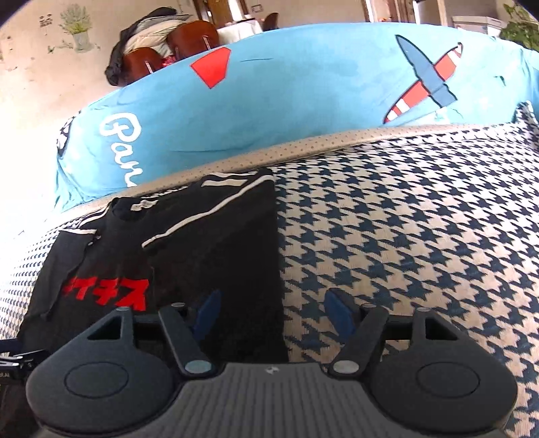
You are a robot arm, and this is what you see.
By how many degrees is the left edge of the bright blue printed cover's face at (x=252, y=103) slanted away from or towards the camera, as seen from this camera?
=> Away by 9°.
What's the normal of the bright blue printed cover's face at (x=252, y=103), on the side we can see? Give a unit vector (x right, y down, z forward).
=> [-0.09, 0.35, -0.93]
